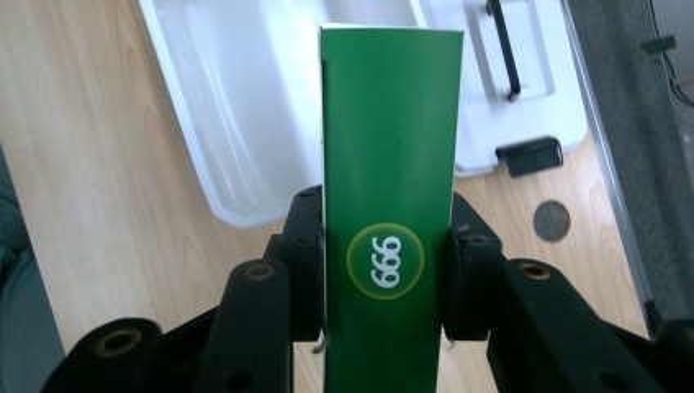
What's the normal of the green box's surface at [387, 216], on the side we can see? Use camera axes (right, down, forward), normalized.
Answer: x=0.02, y=0.21, z=-0.98
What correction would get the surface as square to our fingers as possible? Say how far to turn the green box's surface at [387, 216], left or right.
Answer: Turn it 1° left
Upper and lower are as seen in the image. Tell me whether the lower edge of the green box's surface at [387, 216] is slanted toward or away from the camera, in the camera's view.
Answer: Away
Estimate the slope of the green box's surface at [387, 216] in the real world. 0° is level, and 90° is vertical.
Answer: 16°
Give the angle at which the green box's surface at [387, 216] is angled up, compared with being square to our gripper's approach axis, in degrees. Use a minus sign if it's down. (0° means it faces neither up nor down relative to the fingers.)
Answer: 6
